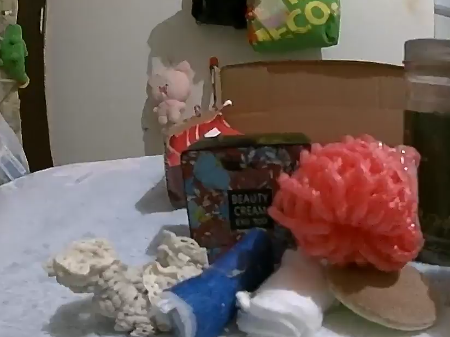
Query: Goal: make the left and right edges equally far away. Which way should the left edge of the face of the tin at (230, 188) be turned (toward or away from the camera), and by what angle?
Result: turn it toward the camera by 7°
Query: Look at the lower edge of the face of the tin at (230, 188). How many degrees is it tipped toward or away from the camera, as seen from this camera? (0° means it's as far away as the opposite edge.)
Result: away by 17°
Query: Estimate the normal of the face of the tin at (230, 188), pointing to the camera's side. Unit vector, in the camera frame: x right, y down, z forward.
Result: x=-0.13, y=0.23, z=-0.97
